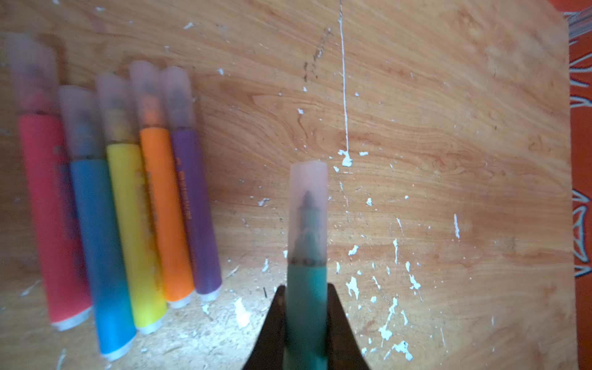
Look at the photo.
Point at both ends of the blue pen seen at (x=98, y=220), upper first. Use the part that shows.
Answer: (x=75, y=86) and (x=121, y=356)
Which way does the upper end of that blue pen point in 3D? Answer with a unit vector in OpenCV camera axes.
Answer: (-0.17, -0.98, -0.04)
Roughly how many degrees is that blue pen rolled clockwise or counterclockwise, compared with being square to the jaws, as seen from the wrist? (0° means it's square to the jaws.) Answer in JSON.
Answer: {"direction": "CCW", "degrees": 11}
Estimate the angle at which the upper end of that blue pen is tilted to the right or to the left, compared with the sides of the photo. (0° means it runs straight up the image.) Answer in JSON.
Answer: {"direction": "left", "degrees": 10}
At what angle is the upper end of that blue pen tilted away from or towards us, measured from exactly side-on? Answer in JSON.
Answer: {"direction": "towards", "degrees": 2}
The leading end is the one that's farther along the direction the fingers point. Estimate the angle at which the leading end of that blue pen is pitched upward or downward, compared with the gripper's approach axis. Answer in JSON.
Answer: {"direction": "up", "degrees": 64}
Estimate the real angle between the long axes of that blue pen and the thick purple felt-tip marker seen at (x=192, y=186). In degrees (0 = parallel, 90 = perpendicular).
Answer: 0°
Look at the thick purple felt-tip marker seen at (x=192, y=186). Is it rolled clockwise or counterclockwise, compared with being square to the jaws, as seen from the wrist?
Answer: CCW
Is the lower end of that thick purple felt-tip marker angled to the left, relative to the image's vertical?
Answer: no
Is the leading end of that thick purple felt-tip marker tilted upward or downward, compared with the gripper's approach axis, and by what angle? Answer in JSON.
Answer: {"direction": "up", "degrees": 64}
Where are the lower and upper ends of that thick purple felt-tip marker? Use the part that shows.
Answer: (x=212, y=300) and (x=172, y=66)
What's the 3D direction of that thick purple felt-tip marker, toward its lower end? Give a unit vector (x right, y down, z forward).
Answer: (0.17, 0.98, 0.04)
